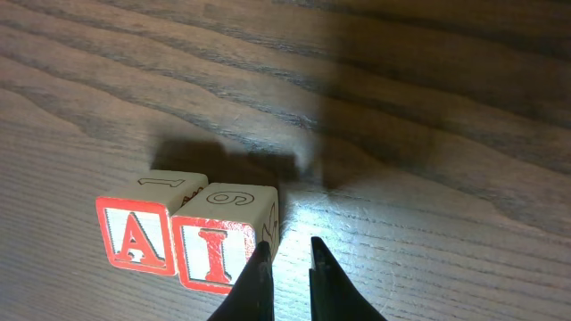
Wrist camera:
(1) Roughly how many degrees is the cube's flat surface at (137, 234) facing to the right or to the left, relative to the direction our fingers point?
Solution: Left by 13°.
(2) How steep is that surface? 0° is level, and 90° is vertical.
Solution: 0°.
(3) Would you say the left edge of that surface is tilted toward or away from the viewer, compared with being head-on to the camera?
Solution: Away.
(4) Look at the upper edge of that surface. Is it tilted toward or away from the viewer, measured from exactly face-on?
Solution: Toward.
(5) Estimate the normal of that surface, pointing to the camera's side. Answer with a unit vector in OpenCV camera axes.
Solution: (-0.21, 0.29, -0.93)
